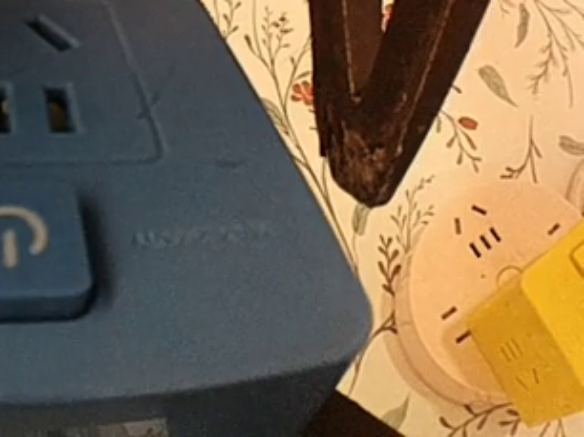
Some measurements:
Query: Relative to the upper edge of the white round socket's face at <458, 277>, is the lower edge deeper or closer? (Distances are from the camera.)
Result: Closer.
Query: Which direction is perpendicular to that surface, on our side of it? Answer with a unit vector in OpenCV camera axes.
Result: (0.06, -0.39, -0.92)
